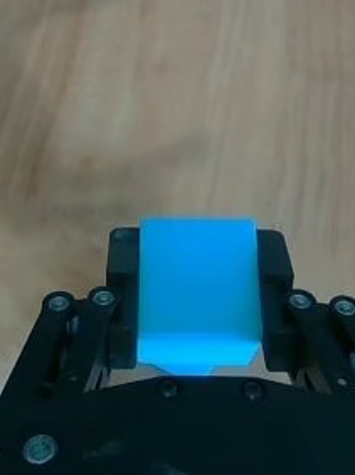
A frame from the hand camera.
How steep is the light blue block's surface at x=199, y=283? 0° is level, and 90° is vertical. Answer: 9°
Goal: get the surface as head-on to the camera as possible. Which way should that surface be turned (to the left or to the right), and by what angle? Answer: Turn it 6° to the left
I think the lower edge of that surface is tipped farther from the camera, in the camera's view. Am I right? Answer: No
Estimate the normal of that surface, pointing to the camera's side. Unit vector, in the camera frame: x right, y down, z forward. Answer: (0.07, -0.49, -0.87)
